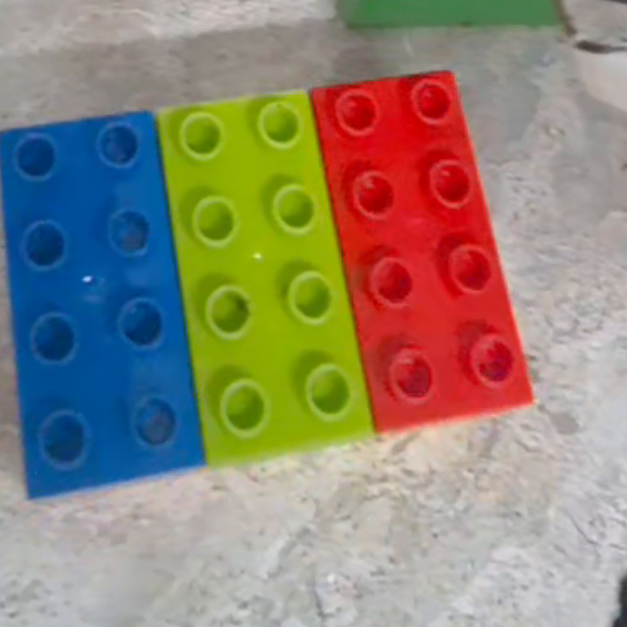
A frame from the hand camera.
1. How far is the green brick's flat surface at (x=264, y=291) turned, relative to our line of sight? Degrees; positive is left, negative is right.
-8
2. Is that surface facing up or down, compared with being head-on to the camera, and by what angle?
10 deg up
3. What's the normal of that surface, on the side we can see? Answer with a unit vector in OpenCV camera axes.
(0.18, -0.16, -0.97)
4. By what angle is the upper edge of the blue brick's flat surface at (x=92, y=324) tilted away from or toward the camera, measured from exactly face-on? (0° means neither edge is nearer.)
10 deg away
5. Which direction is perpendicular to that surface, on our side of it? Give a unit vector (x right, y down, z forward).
(0.23, -0.18, -0.96)
